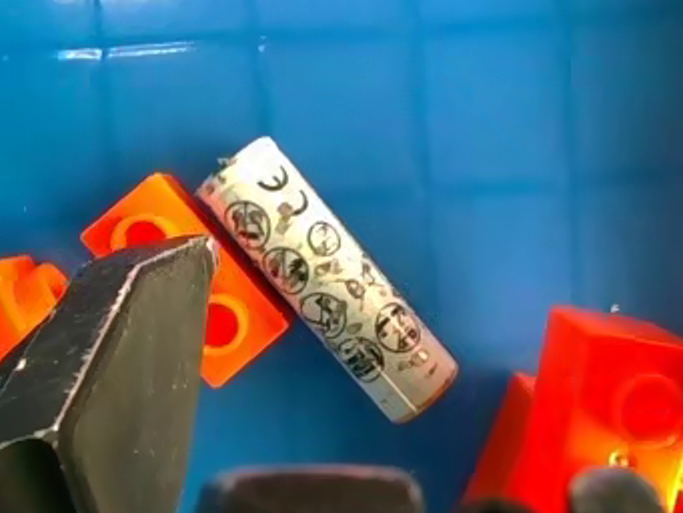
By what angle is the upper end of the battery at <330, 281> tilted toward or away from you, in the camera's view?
Toward me by 5°
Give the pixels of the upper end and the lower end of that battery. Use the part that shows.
<227, 159> and <433, 403>
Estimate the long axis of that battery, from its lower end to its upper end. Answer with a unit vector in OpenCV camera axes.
(-0.64, -0.77, -0.06)
